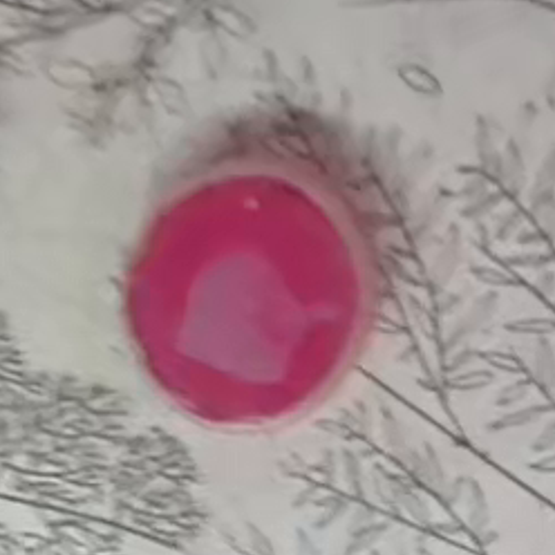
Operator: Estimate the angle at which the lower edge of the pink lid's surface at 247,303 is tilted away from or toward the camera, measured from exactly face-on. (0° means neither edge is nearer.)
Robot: away by 6 degrees
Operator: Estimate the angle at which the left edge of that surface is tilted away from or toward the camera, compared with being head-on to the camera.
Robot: away by 9 degrees
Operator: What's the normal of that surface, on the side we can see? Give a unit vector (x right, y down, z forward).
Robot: x=-0.14, y=0.10, z=-0.99
